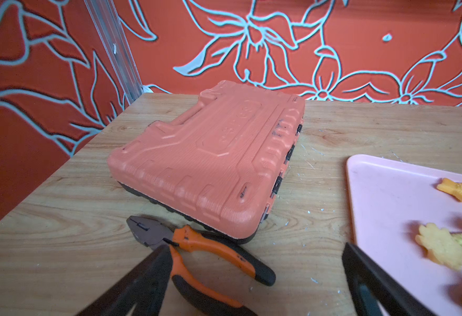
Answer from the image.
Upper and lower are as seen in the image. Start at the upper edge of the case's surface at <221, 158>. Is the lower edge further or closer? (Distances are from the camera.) Closer
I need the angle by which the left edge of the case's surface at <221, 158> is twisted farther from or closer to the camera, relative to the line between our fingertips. 2° closer to the camera
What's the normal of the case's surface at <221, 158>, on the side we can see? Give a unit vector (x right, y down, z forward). x=-0.06, y=-0.73, z=-0.68
